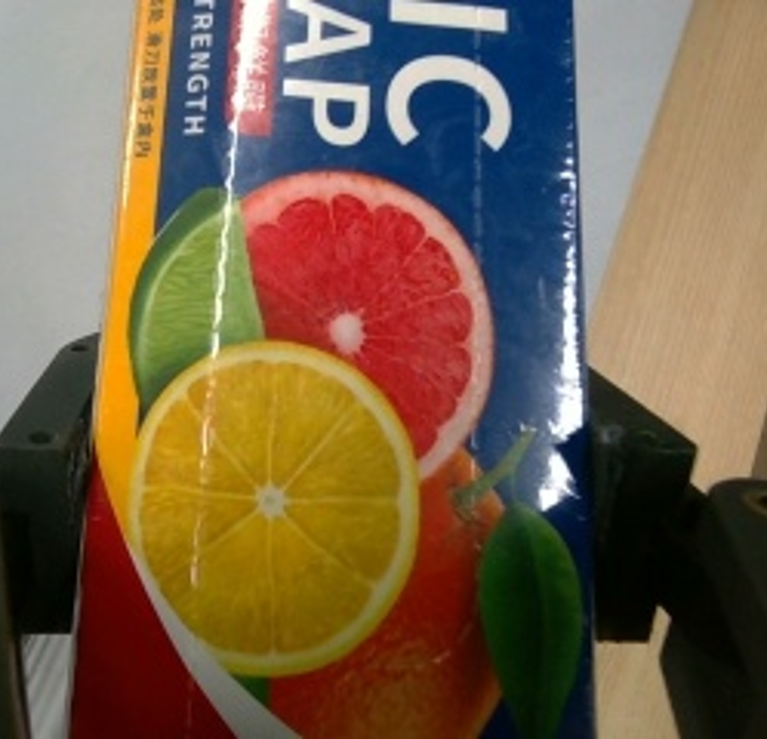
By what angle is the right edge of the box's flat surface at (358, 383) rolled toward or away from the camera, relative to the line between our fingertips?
1° toward

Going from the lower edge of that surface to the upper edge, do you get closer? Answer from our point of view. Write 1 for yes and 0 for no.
0

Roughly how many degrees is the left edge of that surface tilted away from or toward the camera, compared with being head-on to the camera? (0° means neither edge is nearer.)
9° toward

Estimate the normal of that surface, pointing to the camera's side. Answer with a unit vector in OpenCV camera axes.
[0.18, -0.19, -0.96]

